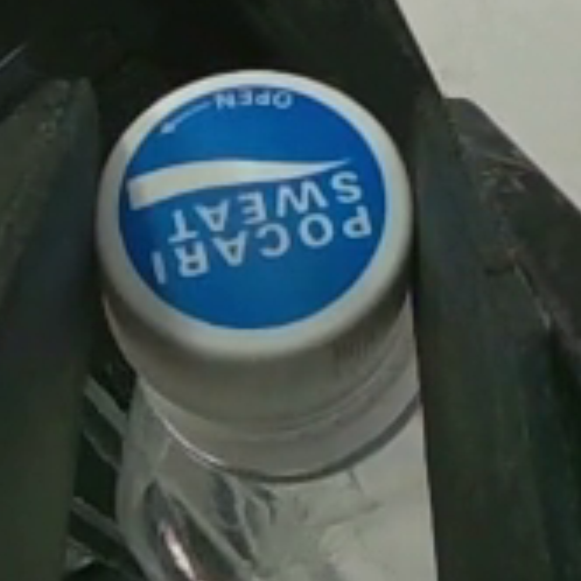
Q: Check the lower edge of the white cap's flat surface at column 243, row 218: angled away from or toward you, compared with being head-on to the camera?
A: toward
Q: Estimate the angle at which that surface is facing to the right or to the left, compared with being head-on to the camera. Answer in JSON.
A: {"direction": "left", "degrees": 4}
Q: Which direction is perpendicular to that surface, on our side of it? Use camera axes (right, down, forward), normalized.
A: [-0.04, -0.19, -0.98]
